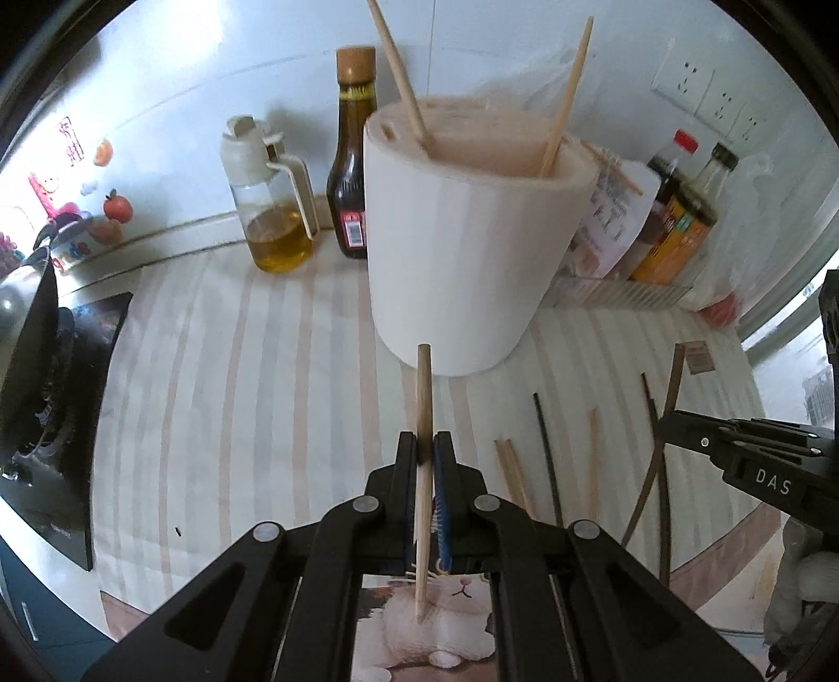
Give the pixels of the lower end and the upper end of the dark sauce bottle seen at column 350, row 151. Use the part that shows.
column 345, row 259 and column 363, row 46

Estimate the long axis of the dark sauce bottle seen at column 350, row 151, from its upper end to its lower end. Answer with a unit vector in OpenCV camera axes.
(-0.16, 0.63, 0.76)

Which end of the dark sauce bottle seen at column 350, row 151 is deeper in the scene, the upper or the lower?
Lower.

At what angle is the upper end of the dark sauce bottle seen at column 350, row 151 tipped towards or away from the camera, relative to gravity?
Away by 9°.

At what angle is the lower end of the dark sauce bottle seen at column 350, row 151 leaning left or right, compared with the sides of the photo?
Left by 5°.

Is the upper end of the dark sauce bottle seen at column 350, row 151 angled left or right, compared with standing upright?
Right.

